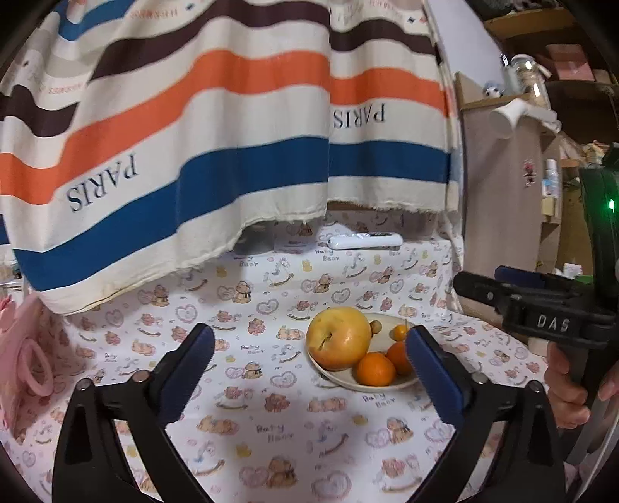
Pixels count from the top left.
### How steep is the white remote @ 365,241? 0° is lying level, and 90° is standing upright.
2°

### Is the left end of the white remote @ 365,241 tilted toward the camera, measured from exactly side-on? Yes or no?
yes

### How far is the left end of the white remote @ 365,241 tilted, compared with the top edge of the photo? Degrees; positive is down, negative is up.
4

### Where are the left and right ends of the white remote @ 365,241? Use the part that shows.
327,243 and 403,238

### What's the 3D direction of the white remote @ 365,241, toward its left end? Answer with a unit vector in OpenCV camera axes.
x=-0.98, y=0.09, z=-0.15

